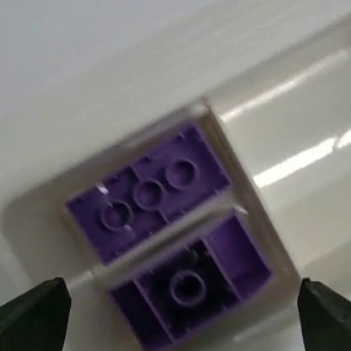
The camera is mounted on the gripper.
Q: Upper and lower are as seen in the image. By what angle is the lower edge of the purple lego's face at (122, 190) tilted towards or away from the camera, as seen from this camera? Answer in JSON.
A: {"direction": "away", "degrees": 3}
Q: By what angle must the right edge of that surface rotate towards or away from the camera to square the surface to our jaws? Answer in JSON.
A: {"turn": "towards", "degrees": 2}
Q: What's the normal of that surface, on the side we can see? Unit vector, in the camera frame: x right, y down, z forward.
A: x=-0.03, y=0.02, z=-1.00
